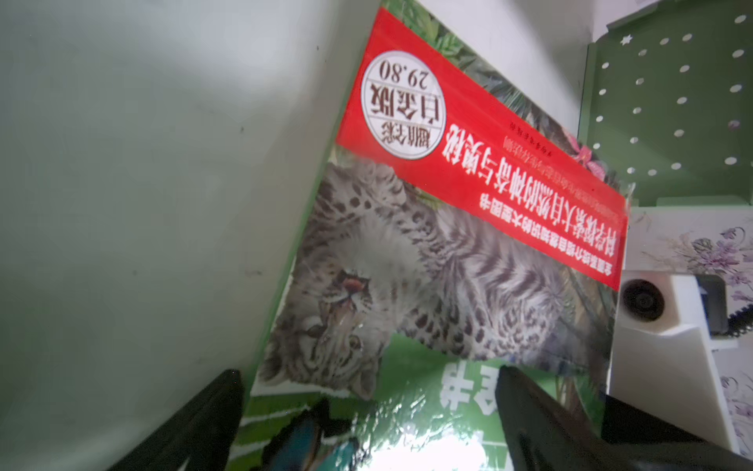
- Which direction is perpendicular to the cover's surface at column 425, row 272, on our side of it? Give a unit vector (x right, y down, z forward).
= (0.42, -0.01, -0.91)
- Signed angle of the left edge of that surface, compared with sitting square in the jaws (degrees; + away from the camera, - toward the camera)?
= -24
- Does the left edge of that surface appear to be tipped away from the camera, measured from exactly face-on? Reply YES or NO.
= NO
